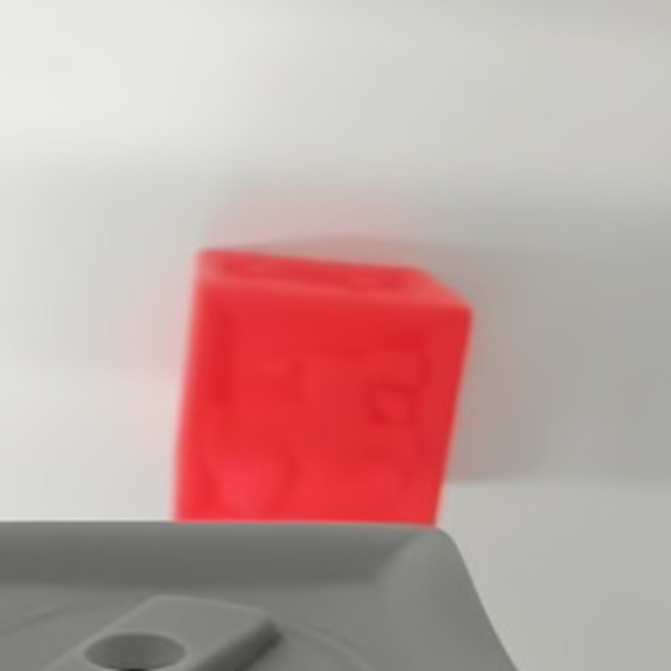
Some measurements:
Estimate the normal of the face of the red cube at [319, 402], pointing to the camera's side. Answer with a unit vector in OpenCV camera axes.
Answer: [0.10, 0.14, -0.99]
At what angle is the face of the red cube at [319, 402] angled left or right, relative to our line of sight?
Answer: Right by 5 degrees
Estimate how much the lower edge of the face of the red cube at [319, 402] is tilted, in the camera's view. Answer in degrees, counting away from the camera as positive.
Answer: 11
